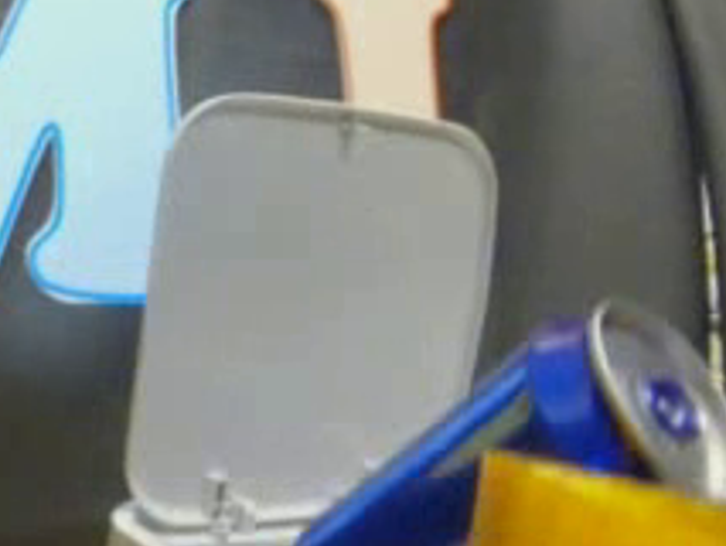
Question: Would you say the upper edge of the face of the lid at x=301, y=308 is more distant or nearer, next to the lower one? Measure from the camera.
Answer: Nearer

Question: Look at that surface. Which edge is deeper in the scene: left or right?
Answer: The right edge

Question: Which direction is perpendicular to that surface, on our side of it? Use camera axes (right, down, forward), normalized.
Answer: [0.62, 0.13, -0.77]

